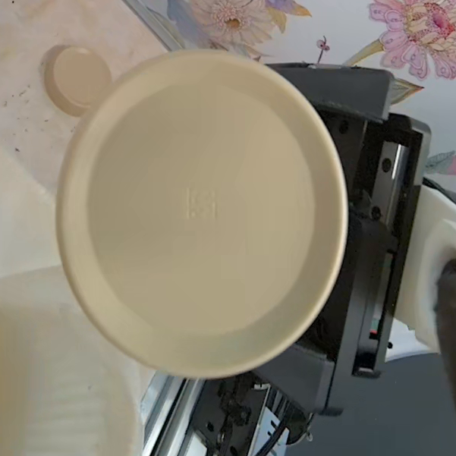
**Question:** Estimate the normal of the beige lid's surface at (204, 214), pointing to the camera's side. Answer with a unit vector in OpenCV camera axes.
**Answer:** (0.02, 0.27, -0.96)

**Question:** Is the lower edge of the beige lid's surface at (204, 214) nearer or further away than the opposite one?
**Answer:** further away

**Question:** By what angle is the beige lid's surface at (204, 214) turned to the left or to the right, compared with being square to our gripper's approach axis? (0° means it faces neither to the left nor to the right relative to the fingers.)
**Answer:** 3 deg left

